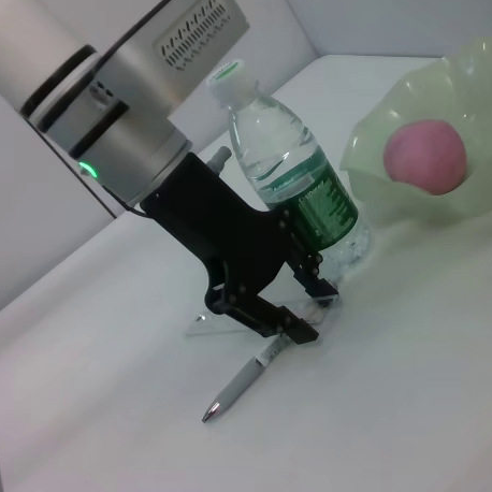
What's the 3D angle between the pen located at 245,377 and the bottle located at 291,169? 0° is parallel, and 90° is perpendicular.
89 degrees.
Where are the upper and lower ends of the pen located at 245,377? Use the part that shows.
286,335 and 203,422
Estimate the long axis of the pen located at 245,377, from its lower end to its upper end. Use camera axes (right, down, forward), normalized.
x=0.71, y=-0.68, z=0.17
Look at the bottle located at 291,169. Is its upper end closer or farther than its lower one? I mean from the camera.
Closer.
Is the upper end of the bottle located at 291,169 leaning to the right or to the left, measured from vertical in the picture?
To the left.
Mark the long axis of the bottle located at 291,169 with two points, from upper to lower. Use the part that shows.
217,70 and 362,262
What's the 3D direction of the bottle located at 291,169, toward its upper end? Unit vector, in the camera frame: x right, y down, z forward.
x=-0.61, y=-0.74, z=-0.30
